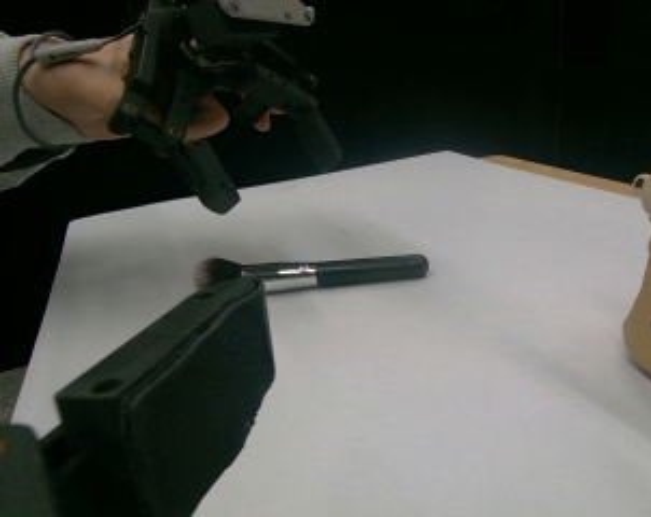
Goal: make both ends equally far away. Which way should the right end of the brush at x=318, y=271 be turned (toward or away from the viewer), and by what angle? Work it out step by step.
Ends: right x=428, y=271; left x=194, y=272
Axis, left to right (right, down, forward): [0.99, 0.00, -0.14]
Result: turn it 9° away from the viewer

